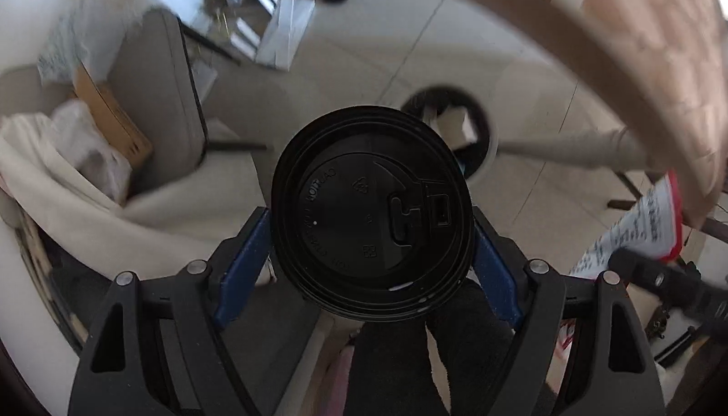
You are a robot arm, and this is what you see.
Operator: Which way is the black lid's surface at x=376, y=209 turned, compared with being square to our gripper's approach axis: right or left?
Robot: Left
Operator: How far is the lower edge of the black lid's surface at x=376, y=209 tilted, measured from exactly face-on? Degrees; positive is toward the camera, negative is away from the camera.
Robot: -2
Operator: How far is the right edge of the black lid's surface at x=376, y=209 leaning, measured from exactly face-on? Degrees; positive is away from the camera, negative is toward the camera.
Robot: -4
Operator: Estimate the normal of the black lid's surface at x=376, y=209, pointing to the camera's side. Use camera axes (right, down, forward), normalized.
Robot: x=-0.12, y=0.03, z=-0.99
